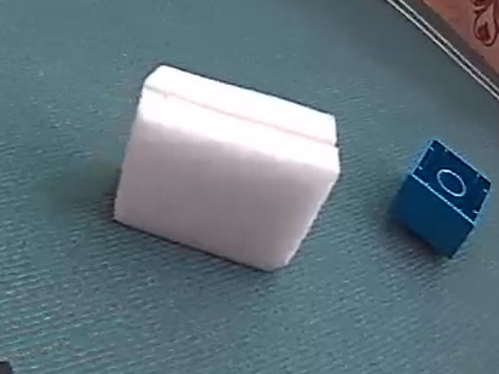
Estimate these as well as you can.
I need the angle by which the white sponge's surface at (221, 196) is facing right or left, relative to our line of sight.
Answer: 7° left.
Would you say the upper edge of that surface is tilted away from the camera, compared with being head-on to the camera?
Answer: No.
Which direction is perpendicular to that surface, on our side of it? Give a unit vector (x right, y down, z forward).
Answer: [-0.06, 0.63, -0.77]
